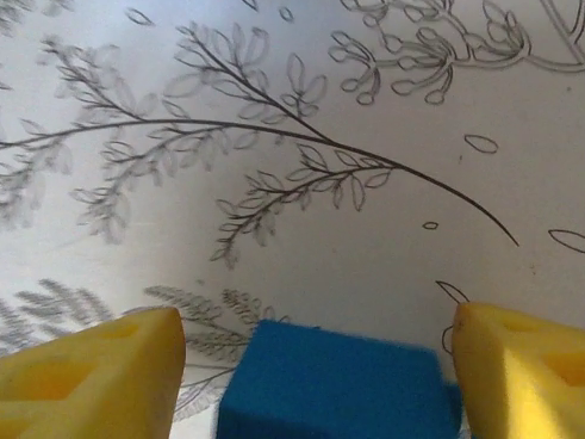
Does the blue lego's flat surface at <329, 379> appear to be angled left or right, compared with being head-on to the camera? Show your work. Normal (right, down, forward): (0.08, -0.97, -0.24)
Result: Right
